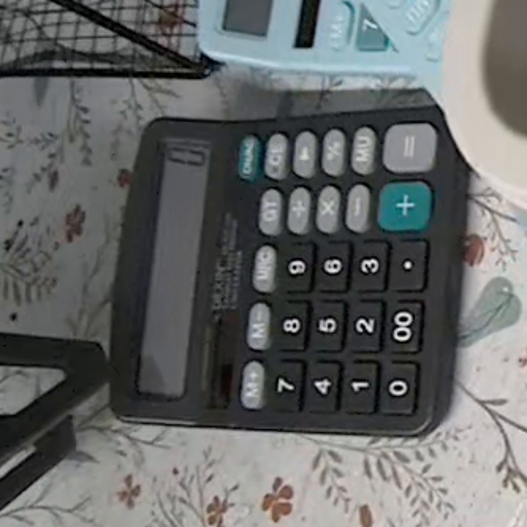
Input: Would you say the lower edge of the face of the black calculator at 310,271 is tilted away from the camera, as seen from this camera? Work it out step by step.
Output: Normal (right, down, forward): x=-0.65, y=-0.20, z=-0.73
Result: No
